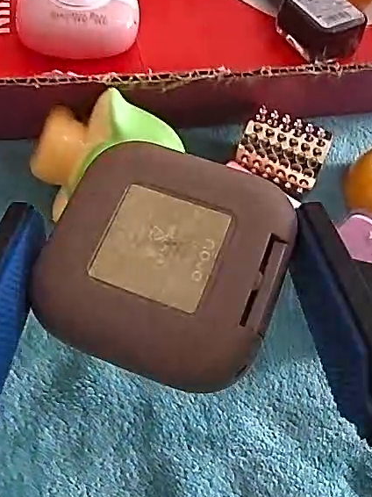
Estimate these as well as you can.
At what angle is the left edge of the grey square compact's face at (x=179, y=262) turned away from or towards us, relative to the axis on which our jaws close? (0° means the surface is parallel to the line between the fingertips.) 0°
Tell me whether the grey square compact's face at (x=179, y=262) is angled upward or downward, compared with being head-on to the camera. upward
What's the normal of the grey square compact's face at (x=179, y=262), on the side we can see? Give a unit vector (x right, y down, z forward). [0.05, -0.28, -0.96]
